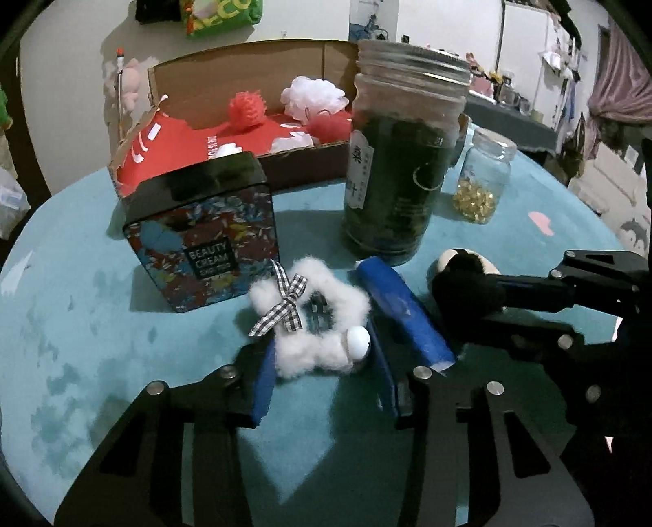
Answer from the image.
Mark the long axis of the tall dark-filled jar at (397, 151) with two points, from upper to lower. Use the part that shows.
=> (407, 42) and (378, 263)
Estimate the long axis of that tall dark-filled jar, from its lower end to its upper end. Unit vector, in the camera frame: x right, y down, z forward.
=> (-0.01, -0.69, -0.72)
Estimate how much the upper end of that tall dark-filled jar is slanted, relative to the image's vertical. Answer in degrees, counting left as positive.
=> -7
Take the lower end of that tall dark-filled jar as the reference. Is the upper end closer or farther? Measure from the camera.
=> Closer
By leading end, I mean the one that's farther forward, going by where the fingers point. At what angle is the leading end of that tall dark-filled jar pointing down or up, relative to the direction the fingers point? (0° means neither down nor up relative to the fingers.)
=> 60 degrees down
